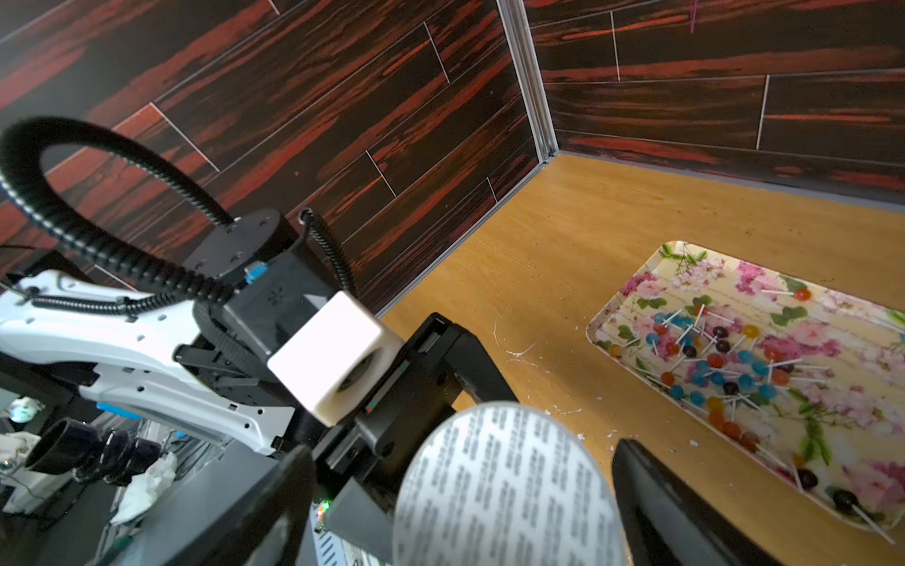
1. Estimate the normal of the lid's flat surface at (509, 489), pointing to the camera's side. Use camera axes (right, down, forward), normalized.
[-0.11, -0.55, -0.83]
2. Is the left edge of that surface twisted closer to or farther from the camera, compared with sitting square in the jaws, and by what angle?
5 deg farther
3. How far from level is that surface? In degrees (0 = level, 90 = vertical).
23 deg
